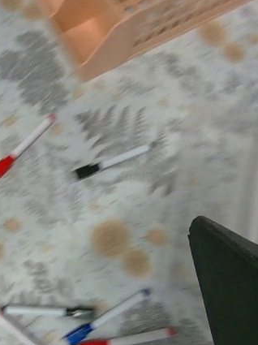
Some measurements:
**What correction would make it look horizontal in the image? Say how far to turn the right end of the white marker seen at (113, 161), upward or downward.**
Turn it downward by 21 deg

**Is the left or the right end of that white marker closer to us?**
The left end

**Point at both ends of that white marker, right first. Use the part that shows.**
(152, 146) and (75, 175)

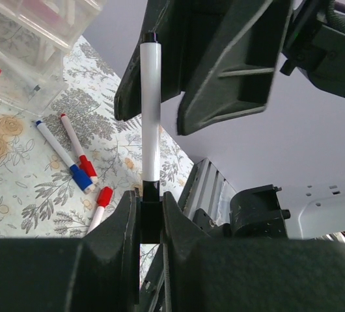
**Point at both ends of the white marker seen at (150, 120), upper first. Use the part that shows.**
(150, 32) and (151, 201)

